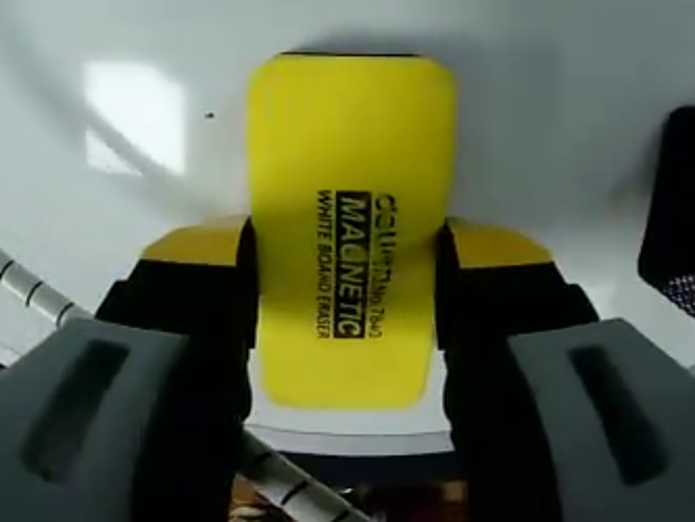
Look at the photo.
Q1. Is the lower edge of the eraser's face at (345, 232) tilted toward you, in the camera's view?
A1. no

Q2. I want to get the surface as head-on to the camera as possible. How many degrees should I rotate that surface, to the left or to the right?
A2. turn it 2° left

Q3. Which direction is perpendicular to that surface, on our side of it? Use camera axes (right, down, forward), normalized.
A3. [0.04, 0.43, -0.90]

